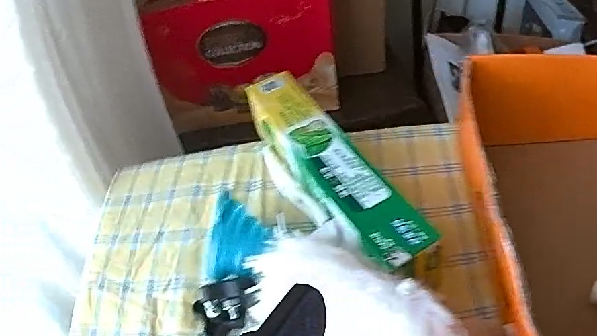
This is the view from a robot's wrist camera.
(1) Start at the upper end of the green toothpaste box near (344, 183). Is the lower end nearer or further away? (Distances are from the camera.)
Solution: nearer
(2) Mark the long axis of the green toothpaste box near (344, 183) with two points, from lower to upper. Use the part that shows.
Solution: (441, 280) and (255, 81)
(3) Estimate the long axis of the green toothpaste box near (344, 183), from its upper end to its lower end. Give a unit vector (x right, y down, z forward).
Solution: (0.46, 0.54, -0.70)
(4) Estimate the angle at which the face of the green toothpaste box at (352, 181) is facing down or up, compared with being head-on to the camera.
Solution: 43° up
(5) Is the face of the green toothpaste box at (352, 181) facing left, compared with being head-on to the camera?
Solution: yes
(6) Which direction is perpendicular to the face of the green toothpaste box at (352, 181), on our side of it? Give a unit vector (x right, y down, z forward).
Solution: (-0.19, -0.70, -0.69)
